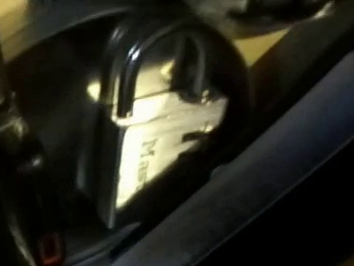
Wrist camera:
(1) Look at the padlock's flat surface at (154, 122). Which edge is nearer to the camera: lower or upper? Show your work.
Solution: Normal (right, down, forward): x=0.38, y=0.36, z=-0.85
Result: Upper.
